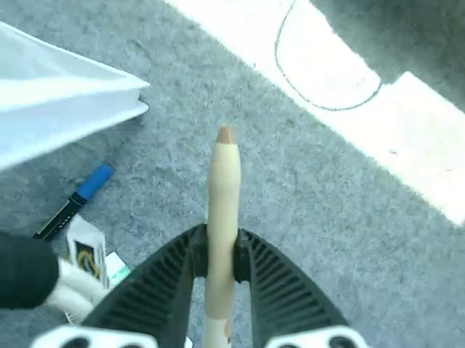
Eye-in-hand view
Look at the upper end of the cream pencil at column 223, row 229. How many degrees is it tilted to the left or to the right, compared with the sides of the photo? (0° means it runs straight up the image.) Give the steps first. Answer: Ends: upper column 228, row 125; lower column 216, row 347
Result: Right by 3 degrees
